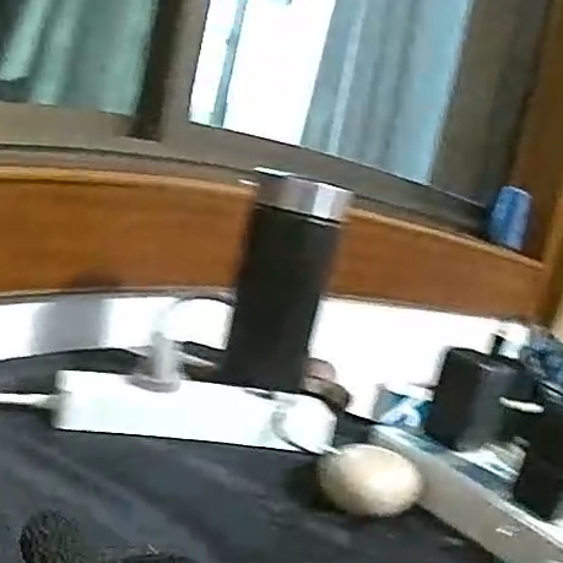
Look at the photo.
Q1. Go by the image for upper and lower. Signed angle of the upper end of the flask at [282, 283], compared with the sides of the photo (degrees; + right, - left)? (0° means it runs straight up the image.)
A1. 13

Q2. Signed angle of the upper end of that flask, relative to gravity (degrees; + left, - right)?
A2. -1

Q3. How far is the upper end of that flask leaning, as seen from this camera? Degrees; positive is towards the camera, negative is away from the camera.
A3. 6

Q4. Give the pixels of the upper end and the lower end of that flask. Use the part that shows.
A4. [307, 178] and [256, 390]

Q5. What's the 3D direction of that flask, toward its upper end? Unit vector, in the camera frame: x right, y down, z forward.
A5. x=0.23, y=-0.97, z=-0.09

